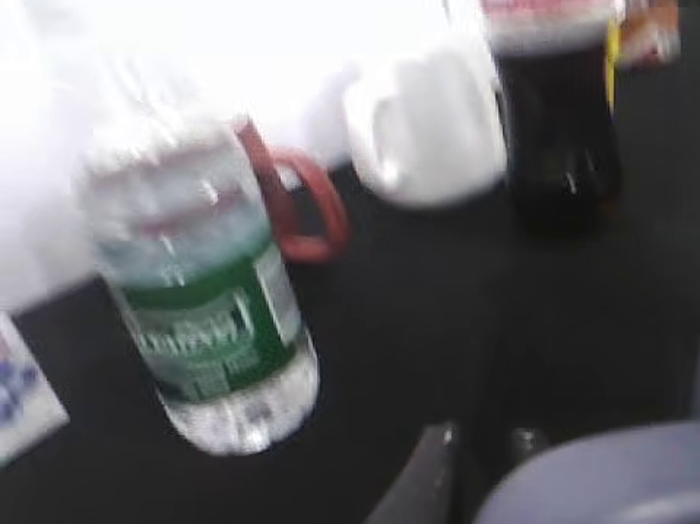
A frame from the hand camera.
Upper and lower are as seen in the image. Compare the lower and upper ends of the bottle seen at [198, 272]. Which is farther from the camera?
lower
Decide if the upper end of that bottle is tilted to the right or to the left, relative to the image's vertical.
left
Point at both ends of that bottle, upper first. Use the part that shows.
[132, 80] and [258, 451]
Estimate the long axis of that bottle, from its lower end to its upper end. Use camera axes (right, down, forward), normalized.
[-0.21, -0.91, -0.37]
